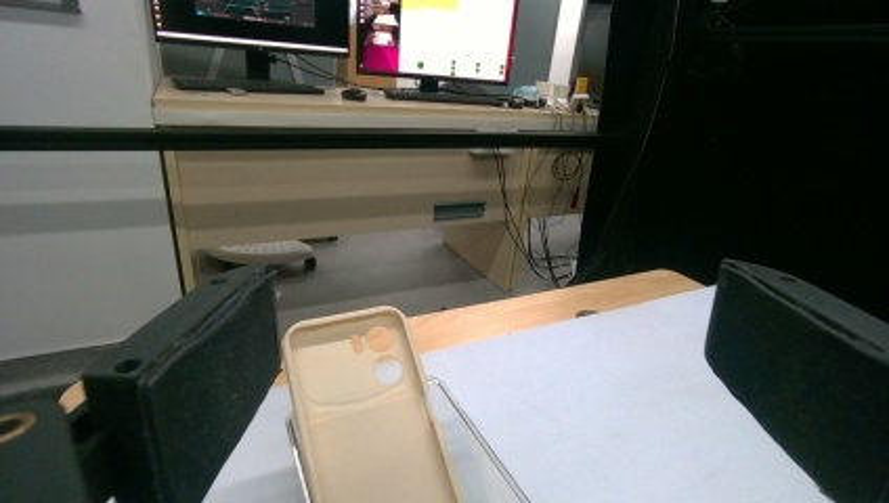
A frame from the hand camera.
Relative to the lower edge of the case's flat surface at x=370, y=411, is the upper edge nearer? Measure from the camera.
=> No
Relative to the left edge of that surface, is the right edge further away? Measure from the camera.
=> Yes
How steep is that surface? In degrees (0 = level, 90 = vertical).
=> 37°
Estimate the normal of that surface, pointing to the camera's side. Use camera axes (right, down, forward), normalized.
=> (0.30, -0.51, -0.81)
